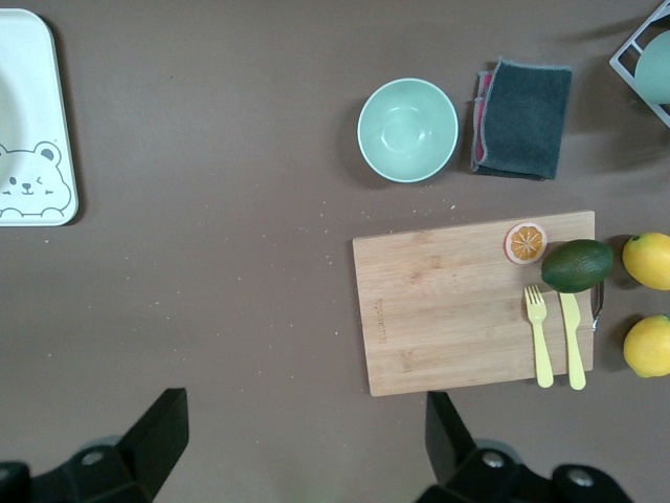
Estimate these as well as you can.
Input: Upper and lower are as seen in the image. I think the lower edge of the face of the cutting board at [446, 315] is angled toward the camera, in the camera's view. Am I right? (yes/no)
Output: No.
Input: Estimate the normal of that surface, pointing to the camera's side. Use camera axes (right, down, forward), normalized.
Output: x=-0.01, y=0.19, z=-0.98
